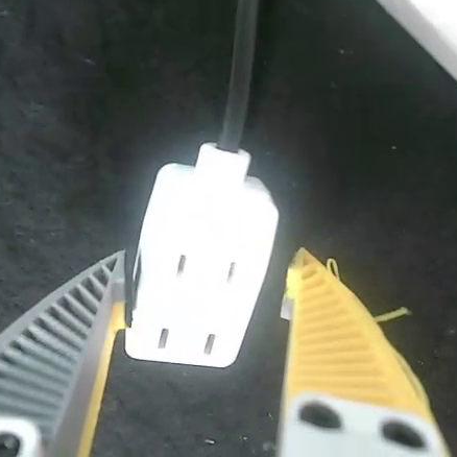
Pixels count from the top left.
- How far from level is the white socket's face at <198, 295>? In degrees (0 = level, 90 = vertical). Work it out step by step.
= Normal (right, down, forward): [0.13, 0.43, -0.89]
Up: [0.11, 0.48, -0.87]
Result: 3 degrees
